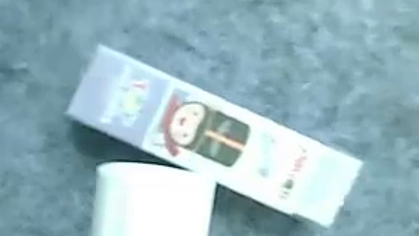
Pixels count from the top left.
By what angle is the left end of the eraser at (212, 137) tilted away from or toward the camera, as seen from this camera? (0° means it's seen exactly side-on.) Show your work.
Ends: left (84, 72); right (344, 202)
Axis, right to left (right, down, forward): (-0.89, -0.45, -0.05)
Result: Toward by 4 degrees.

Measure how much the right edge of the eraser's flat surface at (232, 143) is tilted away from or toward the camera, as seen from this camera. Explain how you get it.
Normal (right, down, forward): (0.03, 0.05, -1.00)
Result: Away by 4 degrees.

